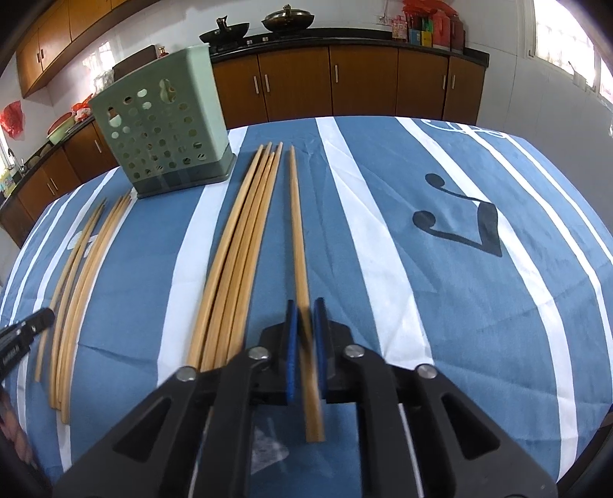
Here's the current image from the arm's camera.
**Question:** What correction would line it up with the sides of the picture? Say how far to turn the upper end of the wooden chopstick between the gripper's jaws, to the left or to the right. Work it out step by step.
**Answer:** Ends: upper (x=291, y=145); lower (x=315, y=442)
Result: turn it 5 degrees to the right

